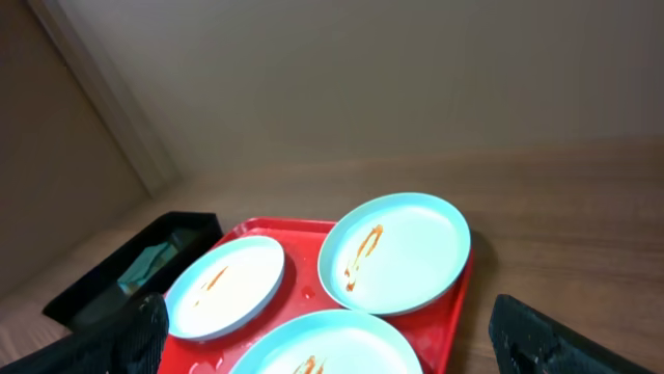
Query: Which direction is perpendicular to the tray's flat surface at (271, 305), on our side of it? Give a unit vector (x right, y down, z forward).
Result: [-0.31, -0.83, -0.47]
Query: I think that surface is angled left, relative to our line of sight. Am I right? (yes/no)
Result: Yes.
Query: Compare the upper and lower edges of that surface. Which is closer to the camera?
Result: Lower.
